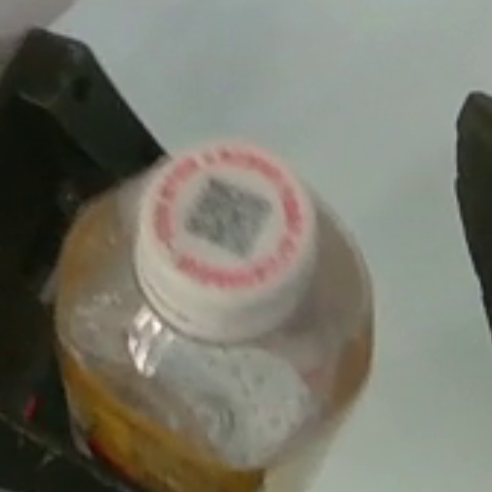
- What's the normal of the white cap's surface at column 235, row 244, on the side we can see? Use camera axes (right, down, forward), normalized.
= [0.00, -0.15, -0.99]
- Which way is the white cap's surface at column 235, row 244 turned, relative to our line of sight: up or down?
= up
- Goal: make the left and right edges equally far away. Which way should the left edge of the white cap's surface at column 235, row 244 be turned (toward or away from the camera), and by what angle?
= turn it 1 degree toward the camera
